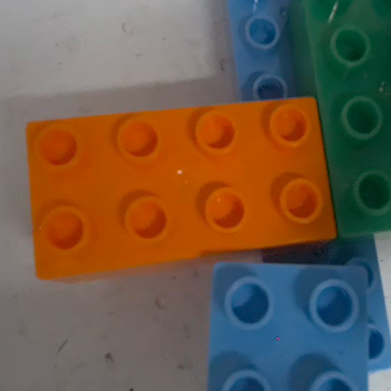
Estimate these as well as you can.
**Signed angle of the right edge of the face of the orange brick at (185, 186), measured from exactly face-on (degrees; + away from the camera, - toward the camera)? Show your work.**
Normal (right, down, forward): x=-0.03, y=-0.19, z=-0.98
Result: -3

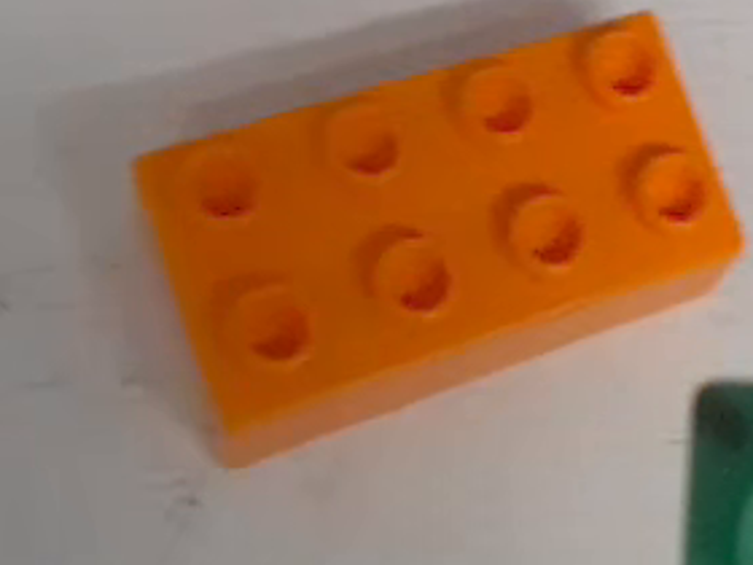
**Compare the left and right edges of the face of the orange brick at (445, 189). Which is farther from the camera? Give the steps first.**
Normal (right, down, forward): x=0.11, y=-0.30, z=-0.95
Result: the right edge

